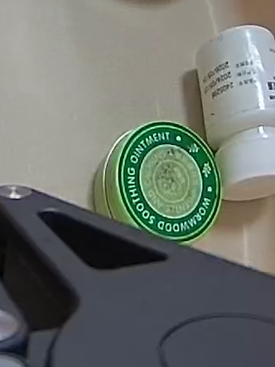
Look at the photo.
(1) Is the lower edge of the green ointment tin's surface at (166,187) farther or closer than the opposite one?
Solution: closer
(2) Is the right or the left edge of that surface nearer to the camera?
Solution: left
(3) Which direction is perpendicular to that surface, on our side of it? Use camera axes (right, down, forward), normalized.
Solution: (0.47, -0.31, -0.83)
